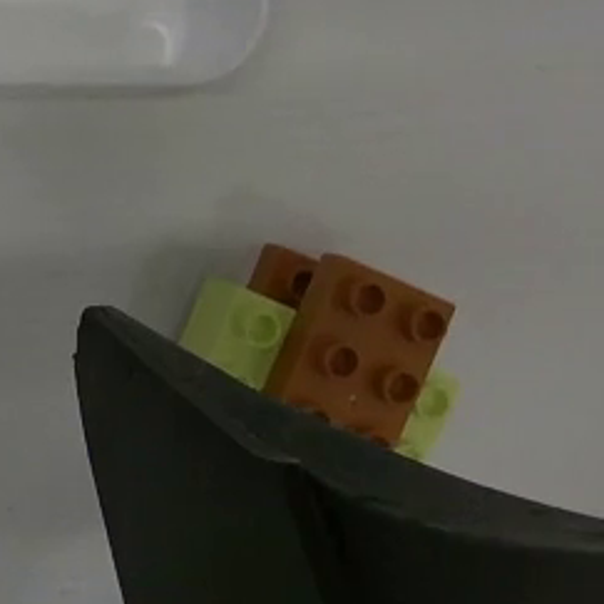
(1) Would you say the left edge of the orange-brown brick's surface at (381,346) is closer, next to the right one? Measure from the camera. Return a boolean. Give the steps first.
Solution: Normal (right, down, forward): [0.32, 0.05, -0.95]
Result: true
